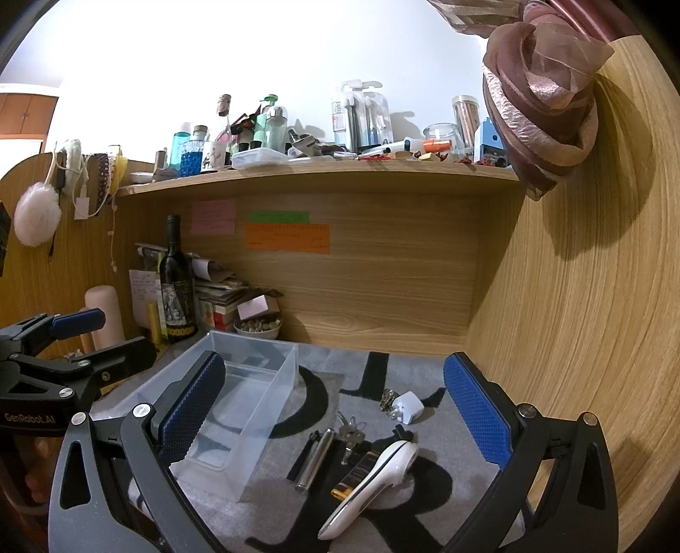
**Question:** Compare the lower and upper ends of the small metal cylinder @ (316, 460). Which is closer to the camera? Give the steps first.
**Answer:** Ends: upper (331, 429); lower (299, 491)
Axis, lower to upper (right, down, forward): (0.27, -0.17, 0.95)
Result: Lower

